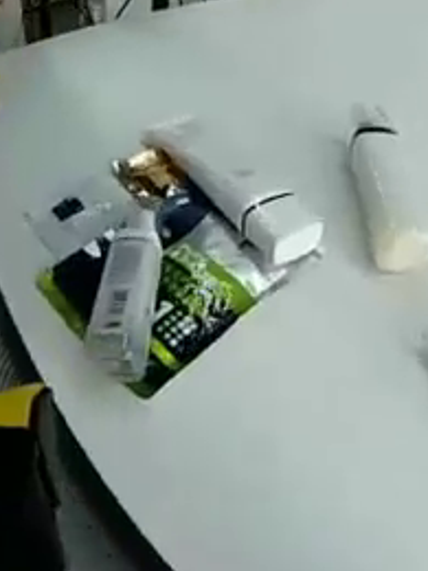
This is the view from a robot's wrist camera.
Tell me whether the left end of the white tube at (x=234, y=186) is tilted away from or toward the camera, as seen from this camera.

Away

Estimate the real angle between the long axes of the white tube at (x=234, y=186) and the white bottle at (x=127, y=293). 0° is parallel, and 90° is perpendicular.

33 deg

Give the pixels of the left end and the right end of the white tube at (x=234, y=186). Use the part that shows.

(x=160, y=116) and (x=310, y=254)

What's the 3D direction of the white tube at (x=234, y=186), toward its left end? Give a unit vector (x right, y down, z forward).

x=-0.51, y=-0.62, z=0.60

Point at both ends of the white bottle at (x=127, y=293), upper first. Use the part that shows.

(x=146, y=209) and (x=111, y=378)

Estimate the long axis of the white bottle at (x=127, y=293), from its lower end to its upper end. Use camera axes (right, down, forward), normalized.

x=0.05, y=-0.76, z=0.64

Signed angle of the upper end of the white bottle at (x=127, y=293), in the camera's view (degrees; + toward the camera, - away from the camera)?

-39

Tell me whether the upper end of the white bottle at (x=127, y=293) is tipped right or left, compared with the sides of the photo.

Right

